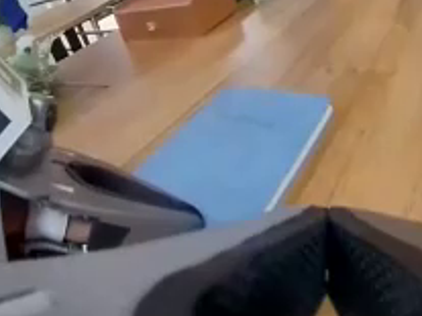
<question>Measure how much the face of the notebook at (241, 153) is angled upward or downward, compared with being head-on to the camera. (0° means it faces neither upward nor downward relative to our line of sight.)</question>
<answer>47° up</answer>
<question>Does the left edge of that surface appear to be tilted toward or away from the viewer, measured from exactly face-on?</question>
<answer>Away</answer>
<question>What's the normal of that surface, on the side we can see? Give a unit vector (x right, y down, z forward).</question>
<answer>(-0.35, -0.70, -0.62)</answer>
